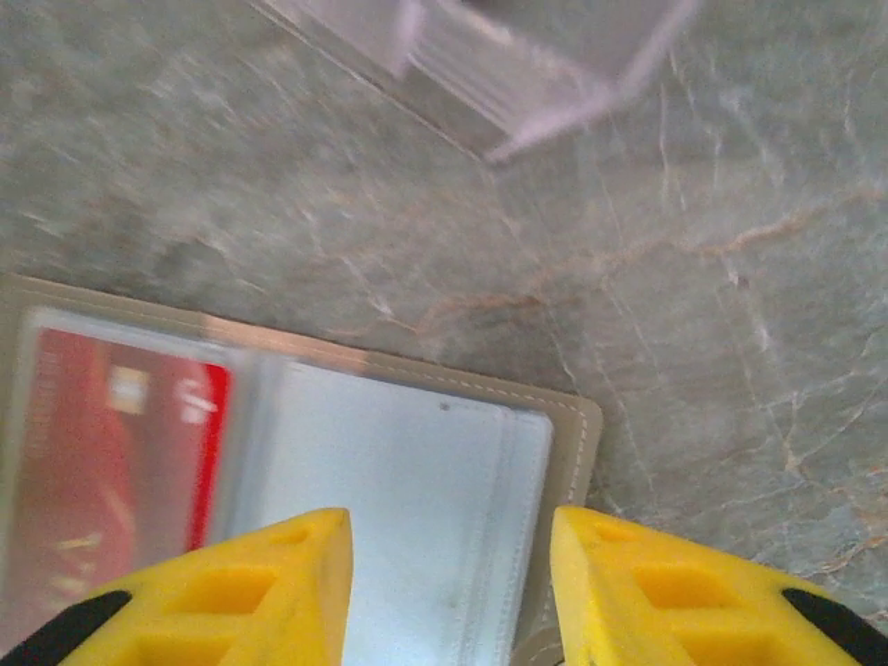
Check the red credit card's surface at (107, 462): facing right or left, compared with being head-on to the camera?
Left
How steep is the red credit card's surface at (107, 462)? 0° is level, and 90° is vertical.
5 degrees
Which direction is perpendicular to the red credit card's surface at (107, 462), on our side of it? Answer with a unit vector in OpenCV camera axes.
[-0.21, -0.03, -0.98]
